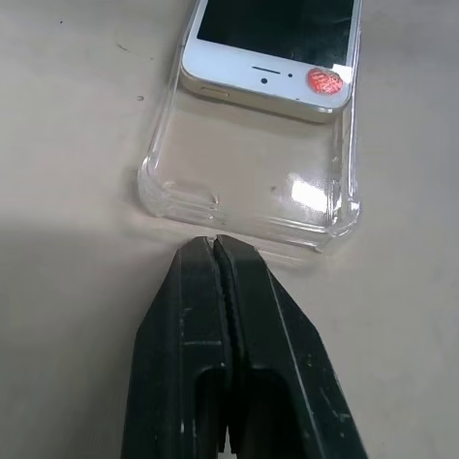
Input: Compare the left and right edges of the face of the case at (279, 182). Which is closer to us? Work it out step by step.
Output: Normal (right, down, forward): (0.16, -0.39, -0.91)
Result: Left
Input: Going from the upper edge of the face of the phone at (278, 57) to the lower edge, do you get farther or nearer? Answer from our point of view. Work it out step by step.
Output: Normal (right, down, forward): (0.17, -0.39, -0.91)
Result: Nearer
